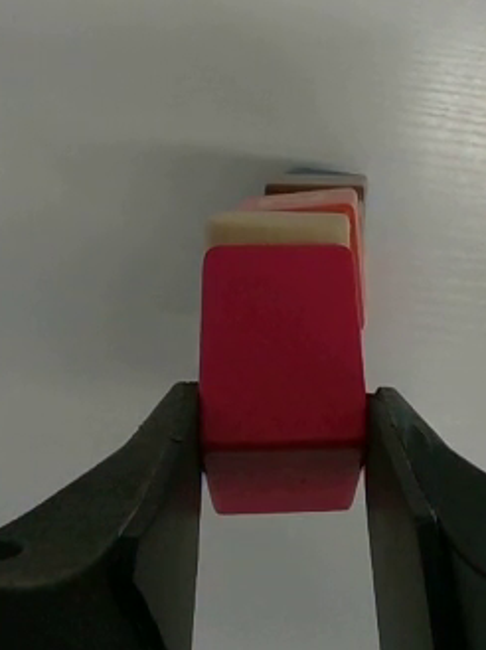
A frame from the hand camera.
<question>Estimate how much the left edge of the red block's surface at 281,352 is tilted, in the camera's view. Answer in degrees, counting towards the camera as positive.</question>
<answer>-2</answer>
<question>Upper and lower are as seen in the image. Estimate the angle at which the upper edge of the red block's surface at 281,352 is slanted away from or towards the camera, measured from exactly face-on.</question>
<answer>24° away</answer>
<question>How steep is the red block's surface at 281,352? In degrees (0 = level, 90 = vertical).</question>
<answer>42°</answer>
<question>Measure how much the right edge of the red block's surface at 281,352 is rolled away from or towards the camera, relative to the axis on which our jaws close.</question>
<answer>1° towards</answer>
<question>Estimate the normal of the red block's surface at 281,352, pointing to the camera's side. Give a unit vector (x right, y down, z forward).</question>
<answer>(-0.08, -0.44, -0.89)</answer>
